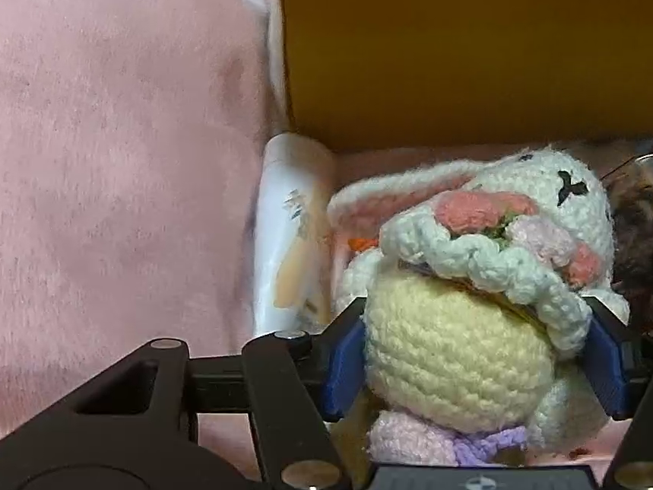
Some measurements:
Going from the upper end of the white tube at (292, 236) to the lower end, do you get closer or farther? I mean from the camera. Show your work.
Ends: lower (291, 337); upper (298, 134)
Axis, upper to lower (right, down, forward): [-0.01, 0.88, -0.47]
Result: Closer
